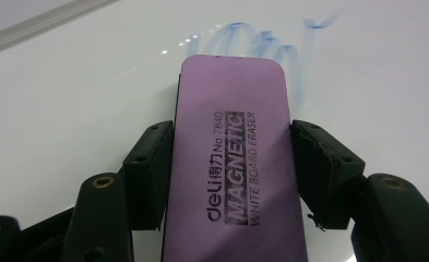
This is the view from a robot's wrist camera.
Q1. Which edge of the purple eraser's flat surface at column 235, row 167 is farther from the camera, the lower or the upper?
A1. Upper.

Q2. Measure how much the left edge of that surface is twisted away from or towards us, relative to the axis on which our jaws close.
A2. 2 degrees towards.

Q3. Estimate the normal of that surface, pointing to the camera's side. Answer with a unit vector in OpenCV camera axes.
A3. [0.05, -0.44, -0.90]

